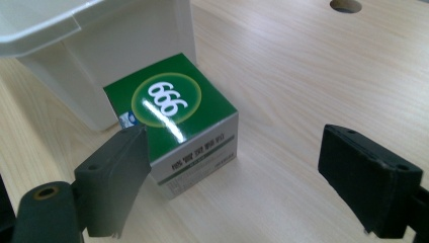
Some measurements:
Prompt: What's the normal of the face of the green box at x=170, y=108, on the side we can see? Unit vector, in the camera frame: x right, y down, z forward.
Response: [-0.06, -0.56, -0.83]

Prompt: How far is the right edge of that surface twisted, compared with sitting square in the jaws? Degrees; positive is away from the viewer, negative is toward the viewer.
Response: -4

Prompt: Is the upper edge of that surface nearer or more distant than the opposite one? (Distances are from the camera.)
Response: More distant.

